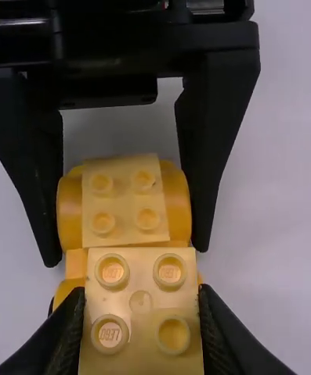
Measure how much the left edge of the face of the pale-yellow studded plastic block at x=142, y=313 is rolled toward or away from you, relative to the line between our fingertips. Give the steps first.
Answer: Normal (right, down, forward): (0.00, -0.58, -0.82)
Line between the fingertips: (1.00, -0.01, 0.04)
Result: 1° away from me
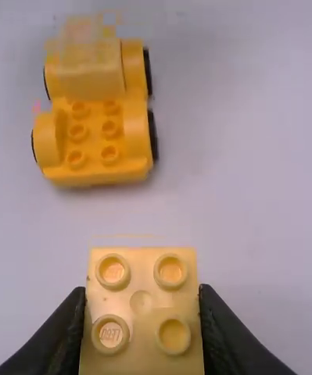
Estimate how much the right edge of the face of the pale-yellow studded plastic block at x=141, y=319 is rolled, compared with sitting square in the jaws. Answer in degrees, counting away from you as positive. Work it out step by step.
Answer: Normal (right, down, forward): (0.01, -0.47, -0.88)
Line between the fingertips: (1.00, -0.01, 0.04)
Result: -1
